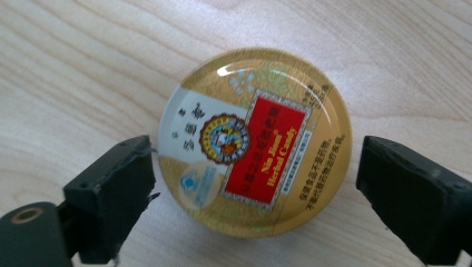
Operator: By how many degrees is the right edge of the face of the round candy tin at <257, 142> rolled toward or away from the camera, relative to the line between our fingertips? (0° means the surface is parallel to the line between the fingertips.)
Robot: 2 degrees away
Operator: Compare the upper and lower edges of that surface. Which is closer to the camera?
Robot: upper
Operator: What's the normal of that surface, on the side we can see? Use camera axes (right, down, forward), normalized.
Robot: (0.05, 0.18, -0.98)
